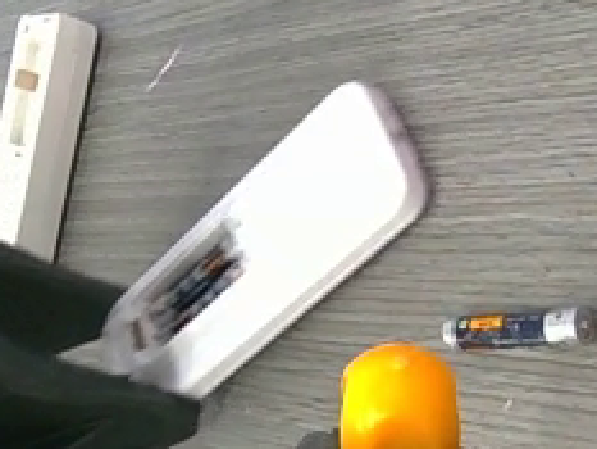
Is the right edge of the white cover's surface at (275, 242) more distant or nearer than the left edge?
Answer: nearer
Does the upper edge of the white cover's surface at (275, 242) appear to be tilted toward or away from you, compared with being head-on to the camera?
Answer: away
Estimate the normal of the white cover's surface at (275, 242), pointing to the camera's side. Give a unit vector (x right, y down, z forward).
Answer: x=-0.67, y=-0.26, z=-0.69
